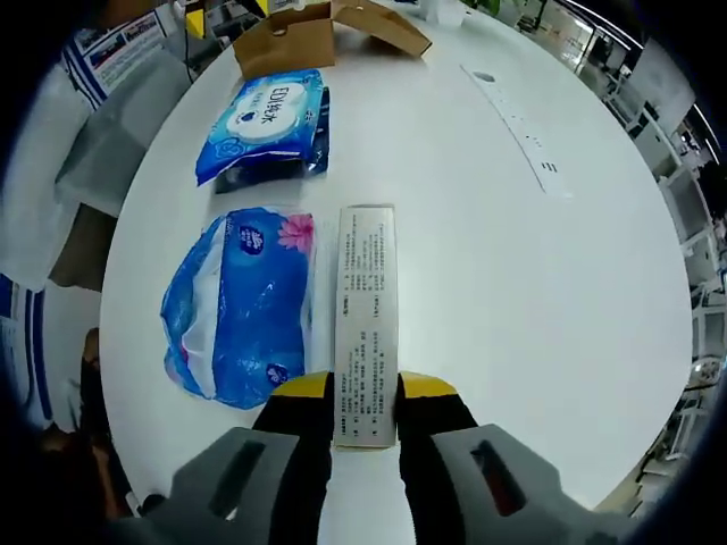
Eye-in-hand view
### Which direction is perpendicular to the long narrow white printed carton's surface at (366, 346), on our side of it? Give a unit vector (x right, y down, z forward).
x=0.01, y=-0.28, z=-0.96

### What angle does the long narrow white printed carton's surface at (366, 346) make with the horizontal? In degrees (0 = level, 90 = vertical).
3 deg

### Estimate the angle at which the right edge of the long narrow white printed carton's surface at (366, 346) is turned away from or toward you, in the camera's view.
away by 1 deg

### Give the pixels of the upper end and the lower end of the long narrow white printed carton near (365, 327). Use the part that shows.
(367, 204) and (363, 448)

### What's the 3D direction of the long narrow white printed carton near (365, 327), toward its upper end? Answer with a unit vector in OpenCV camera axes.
x=0.02, y=-0.96, z=0.29

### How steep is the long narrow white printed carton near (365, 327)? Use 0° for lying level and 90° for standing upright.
0 deg

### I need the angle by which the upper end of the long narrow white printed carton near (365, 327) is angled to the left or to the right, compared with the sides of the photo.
right by 1 deg

